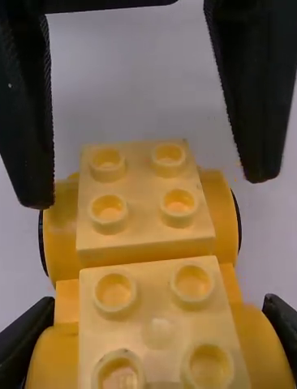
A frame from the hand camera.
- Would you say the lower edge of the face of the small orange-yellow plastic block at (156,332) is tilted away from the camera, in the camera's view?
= No.
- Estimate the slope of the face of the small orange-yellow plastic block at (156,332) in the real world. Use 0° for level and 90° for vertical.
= 1 deg.
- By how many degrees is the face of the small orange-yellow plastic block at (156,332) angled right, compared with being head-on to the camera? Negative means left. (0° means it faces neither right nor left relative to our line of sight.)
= 0
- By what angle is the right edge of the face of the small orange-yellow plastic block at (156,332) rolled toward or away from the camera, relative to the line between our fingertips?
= 1 deg away from the camera.
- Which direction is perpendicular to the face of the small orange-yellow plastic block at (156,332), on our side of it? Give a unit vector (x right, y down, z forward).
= x=-0.02, y=-0.62, z=-0.79
